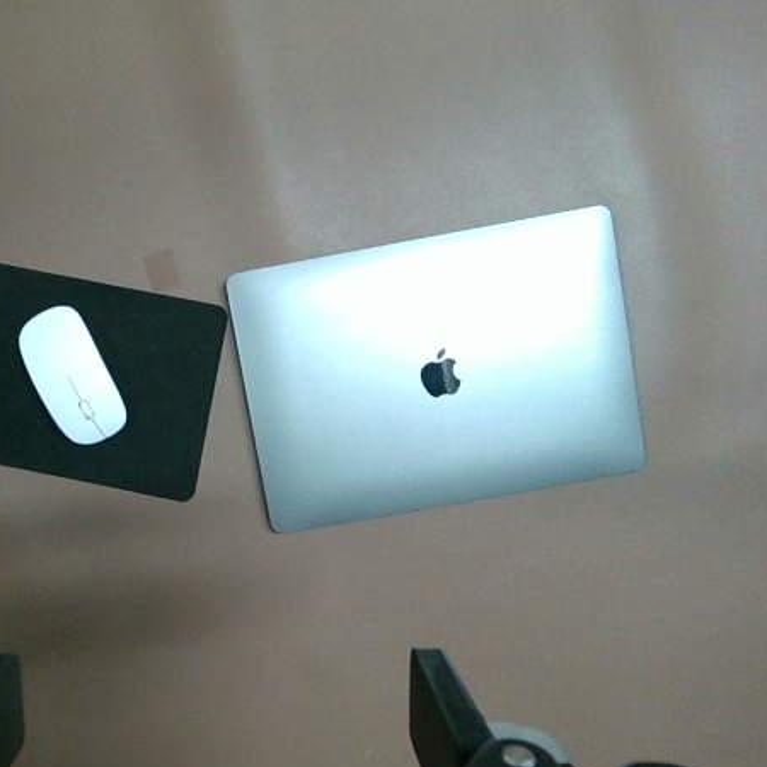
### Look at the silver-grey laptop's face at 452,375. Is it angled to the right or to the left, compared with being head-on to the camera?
Right

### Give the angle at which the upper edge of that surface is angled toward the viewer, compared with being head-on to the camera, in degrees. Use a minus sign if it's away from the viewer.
1

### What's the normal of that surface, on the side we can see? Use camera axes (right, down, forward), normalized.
x=0.15, y=0.03, z=-0.99

